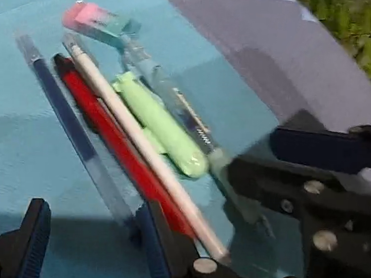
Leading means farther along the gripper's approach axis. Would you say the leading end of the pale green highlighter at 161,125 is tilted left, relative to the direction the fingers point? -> yes
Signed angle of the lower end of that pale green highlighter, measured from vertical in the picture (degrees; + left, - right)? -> -40
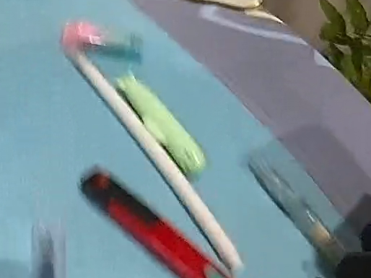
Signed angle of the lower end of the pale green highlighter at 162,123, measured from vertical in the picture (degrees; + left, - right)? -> -40
